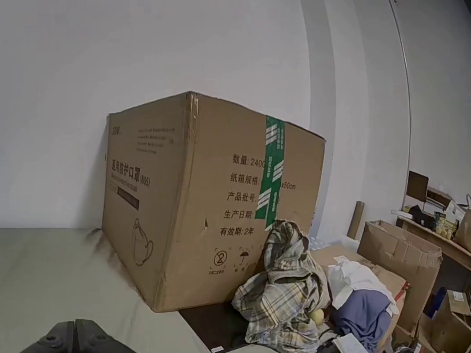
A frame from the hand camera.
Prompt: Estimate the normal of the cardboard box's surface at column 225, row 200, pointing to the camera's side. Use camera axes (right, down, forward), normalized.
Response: x=0.65, y=0.16, z=-0.74

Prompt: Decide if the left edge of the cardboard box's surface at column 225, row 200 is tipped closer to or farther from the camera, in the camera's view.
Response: closer

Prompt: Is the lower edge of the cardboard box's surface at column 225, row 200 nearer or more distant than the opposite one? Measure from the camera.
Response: more distant

